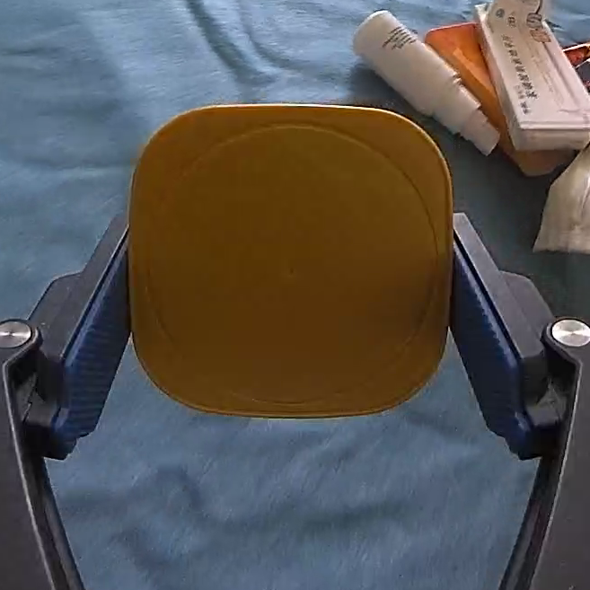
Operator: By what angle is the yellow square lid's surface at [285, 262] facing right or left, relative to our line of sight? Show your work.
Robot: Normal (right, down, forward): x=0.09, y=0.22, z=-0.97
Result: 4 degrees right.
